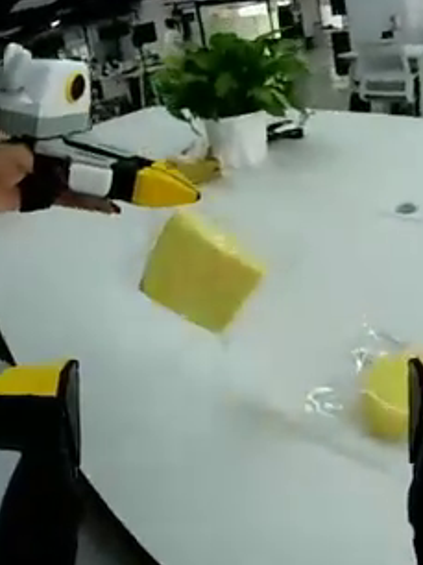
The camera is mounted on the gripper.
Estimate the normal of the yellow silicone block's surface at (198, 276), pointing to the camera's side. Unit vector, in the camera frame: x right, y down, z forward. [-0.20, 0.32, -0.93]
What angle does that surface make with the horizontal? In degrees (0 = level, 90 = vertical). 71°
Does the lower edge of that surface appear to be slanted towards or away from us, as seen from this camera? away from us
